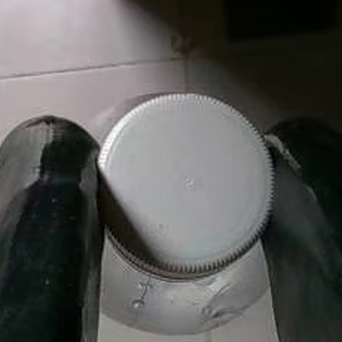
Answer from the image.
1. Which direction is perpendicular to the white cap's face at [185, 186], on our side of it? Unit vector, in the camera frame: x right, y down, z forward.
x=0.02, y=-0.23, z=-0.97
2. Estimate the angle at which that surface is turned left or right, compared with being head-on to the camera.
2° right
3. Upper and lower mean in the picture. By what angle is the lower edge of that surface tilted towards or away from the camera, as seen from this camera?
12° towards the camera
